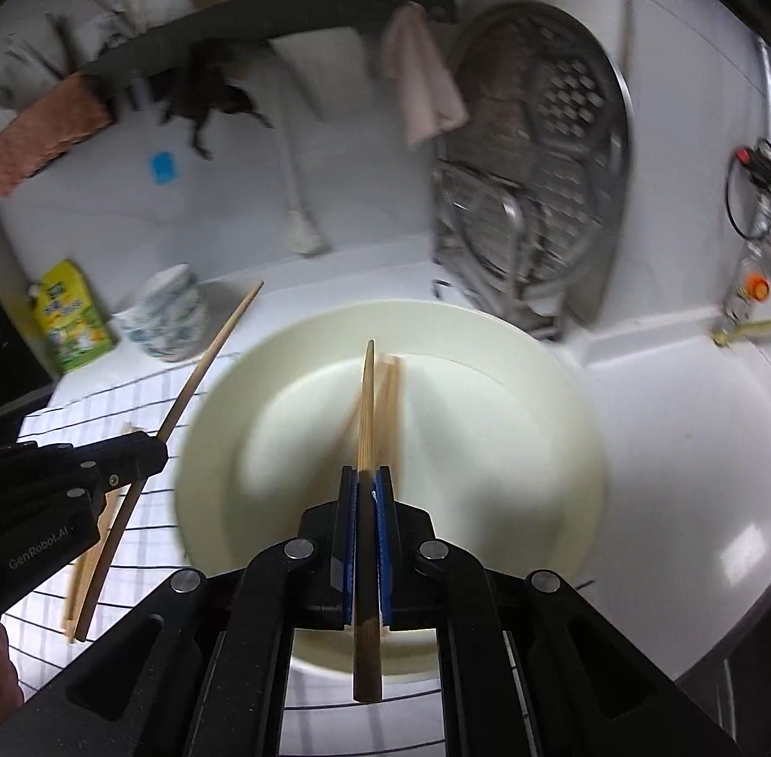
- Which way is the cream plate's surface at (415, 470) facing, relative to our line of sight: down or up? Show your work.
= Normal (right, down, forward): x=-0.08, y=-0.69, z=-0.72
Result: up
